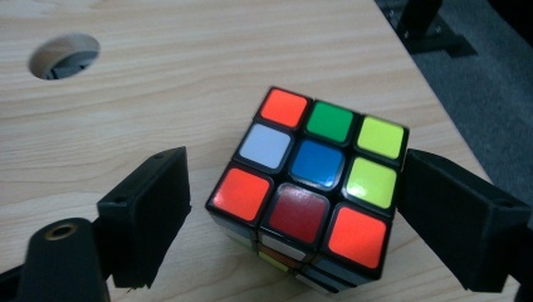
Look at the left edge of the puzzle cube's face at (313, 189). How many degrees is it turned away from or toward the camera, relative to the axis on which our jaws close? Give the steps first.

Normal (right, down, forward): [-0.04, -0.49, -0.87]
Line between the fingertips: [1.00, 0.01, 0.01]
Result: Away from the camera by 3°

